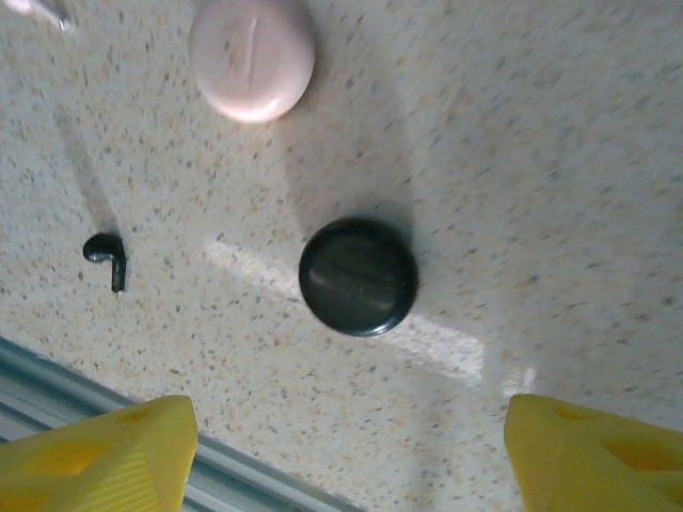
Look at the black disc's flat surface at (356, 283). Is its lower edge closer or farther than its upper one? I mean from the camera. farther
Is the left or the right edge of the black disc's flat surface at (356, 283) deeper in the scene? the left edge
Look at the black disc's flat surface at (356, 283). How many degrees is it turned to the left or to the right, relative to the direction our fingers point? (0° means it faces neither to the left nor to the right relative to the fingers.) to the left by 15 deg
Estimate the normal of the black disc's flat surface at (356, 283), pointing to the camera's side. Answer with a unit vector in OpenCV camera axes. [-0.26, 0.19, -0.95]
